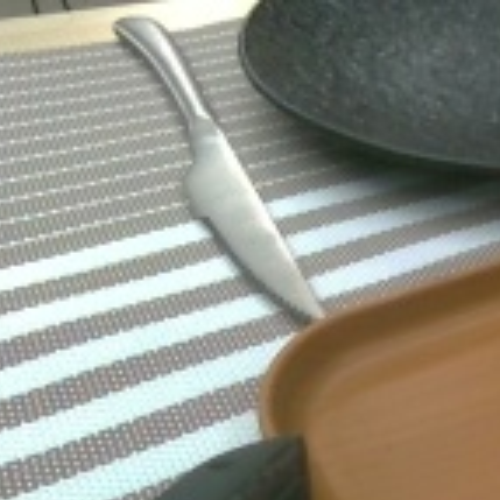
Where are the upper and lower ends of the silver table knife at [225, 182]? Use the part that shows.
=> [141, 12] and [296, 327]
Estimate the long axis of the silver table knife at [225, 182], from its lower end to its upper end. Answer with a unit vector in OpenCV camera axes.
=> (-0.23, -0.55, 0.80)
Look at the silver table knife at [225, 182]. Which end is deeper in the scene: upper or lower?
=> Upper
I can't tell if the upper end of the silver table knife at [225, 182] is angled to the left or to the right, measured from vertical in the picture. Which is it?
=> Left
